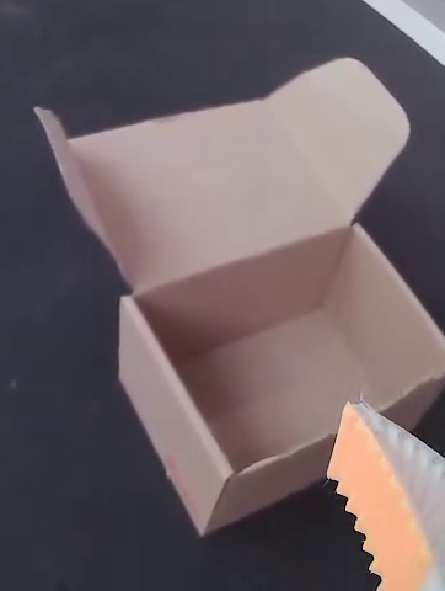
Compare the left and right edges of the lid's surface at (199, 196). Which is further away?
Right.
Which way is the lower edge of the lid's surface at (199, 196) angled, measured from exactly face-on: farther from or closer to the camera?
Closer.
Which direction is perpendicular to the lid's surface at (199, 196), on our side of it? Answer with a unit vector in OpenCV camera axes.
[0.19, -0.53, -0.83]
